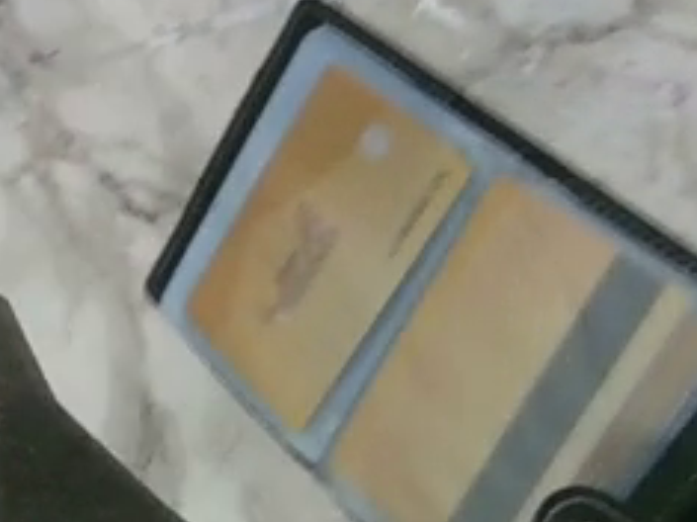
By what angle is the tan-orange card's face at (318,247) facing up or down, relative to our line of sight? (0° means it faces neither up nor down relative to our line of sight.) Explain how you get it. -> Normal (right, down, forward): x=-0.58, y=-0.08, z=-0.81
Result: up by 6 deg
